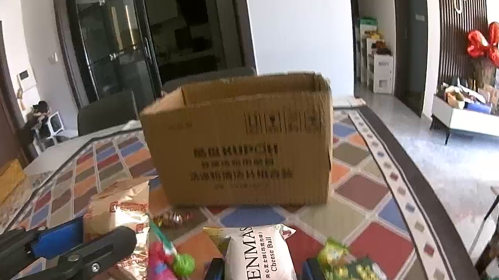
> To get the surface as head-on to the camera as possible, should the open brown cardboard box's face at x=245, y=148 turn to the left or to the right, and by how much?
Turn it 11° right.
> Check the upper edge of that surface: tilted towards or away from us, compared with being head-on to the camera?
Towards.
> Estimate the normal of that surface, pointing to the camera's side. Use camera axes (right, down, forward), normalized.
[-0.16, 0.45, -0.88]
